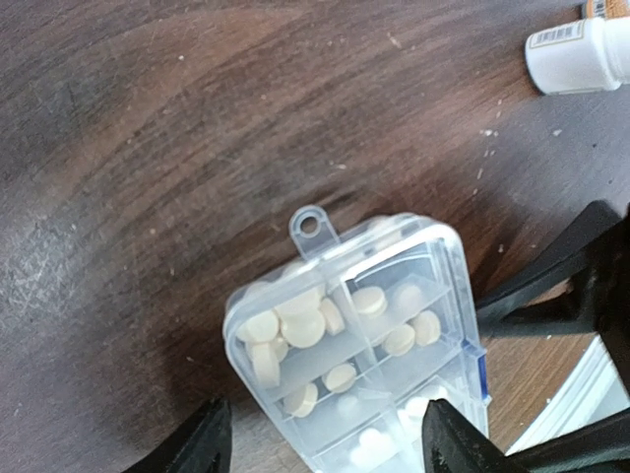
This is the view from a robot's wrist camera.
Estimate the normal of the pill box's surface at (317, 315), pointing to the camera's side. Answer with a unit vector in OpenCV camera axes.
[0.33, 0.11, -0.94]
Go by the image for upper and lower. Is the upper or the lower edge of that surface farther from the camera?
the lower edge
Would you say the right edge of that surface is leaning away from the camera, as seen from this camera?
yes
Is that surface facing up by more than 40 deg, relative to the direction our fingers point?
no
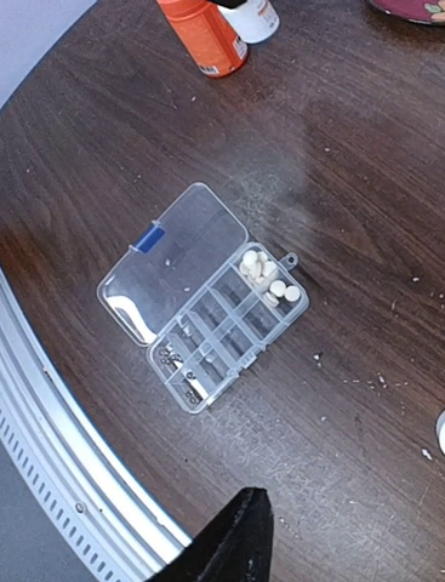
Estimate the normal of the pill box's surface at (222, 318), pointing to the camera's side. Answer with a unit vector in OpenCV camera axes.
[-0.46, -0.22, -0.86]
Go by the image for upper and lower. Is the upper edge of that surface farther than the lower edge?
yes
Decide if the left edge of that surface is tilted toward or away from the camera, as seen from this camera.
away from the camera
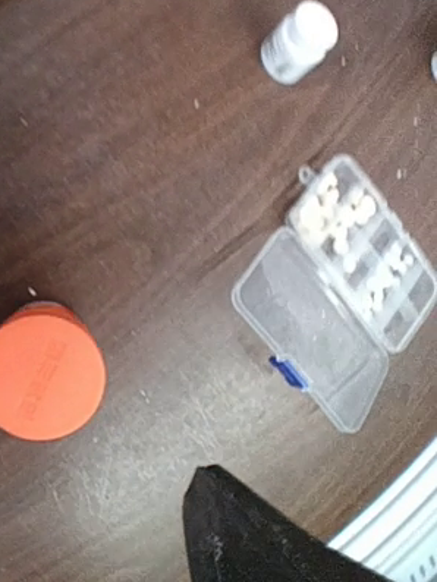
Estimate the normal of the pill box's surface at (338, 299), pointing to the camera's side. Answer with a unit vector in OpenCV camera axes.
[0.31, 0.06, -0.95]
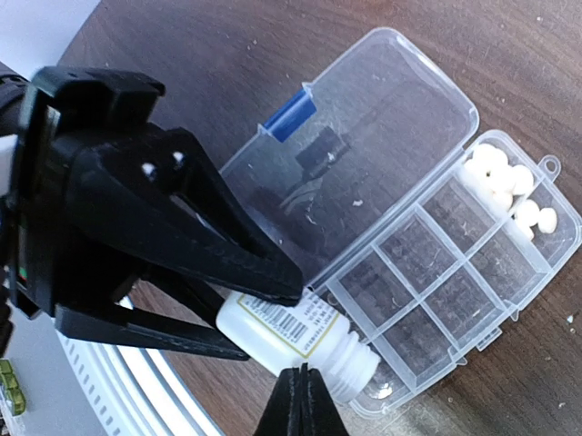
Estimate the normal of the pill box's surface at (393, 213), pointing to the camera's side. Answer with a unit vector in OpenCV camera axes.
[-0.40, -0.14, -0.90]
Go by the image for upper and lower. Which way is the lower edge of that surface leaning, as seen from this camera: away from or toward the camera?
toward the camera
